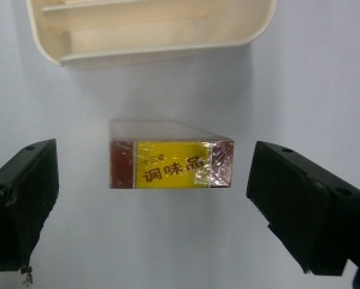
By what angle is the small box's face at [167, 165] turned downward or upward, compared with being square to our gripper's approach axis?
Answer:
Upward by 8 degrees
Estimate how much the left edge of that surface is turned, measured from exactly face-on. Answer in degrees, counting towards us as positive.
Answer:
12
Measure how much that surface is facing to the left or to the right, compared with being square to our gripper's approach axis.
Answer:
To the right by 3 degrees
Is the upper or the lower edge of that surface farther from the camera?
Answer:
The lower edge
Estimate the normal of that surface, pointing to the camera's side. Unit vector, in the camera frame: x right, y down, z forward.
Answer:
x=0.25, y=0.17, z=-0.95
